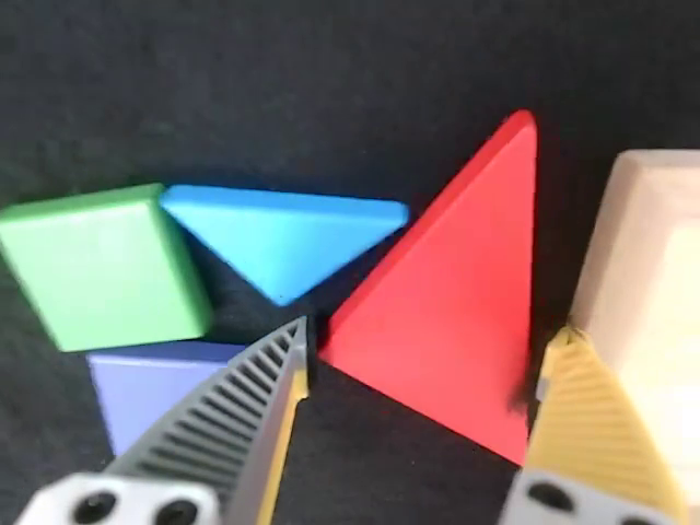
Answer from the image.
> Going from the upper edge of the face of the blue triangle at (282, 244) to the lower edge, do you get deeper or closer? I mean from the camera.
deeper
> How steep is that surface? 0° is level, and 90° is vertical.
3 deg
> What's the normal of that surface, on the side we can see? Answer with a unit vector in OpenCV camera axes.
[0.03, 0.54, -0.84]
